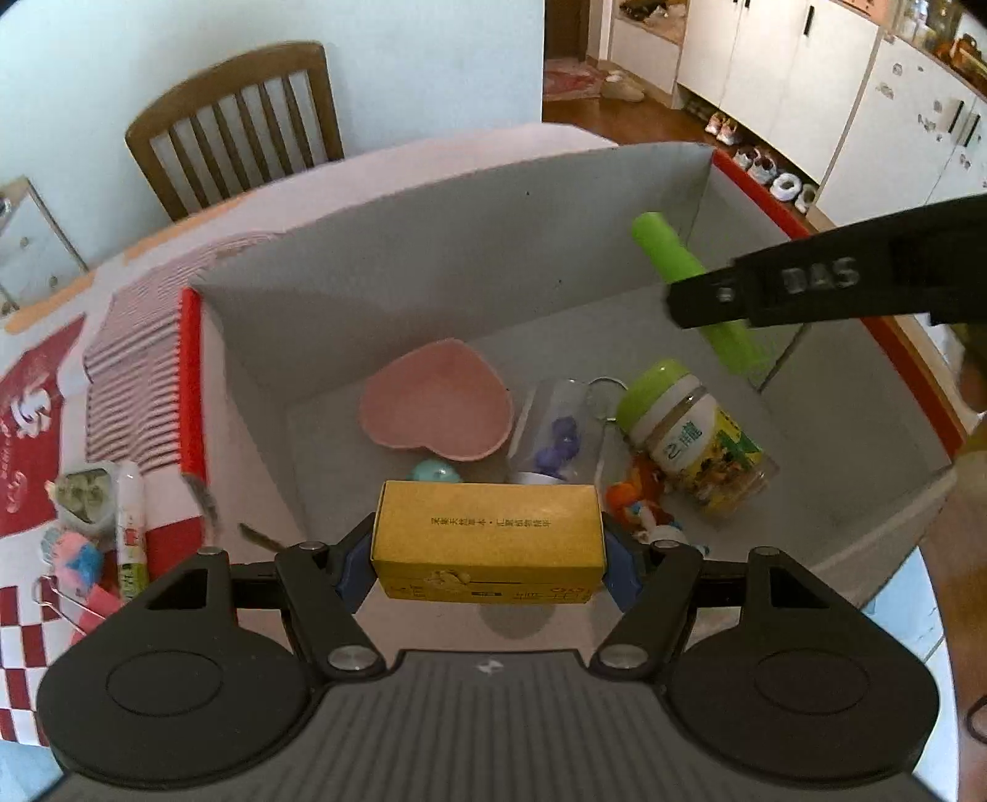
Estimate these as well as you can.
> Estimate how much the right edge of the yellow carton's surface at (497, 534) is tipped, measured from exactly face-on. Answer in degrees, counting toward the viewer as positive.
-1
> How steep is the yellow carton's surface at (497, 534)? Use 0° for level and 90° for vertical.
16°
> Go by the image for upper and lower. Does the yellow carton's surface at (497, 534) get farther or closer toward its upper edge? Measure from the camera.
Farther
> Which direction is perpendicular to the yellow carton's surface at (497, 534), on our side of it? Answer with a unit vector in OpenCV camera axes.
x=0.01, y=-0.72, z=-0.69
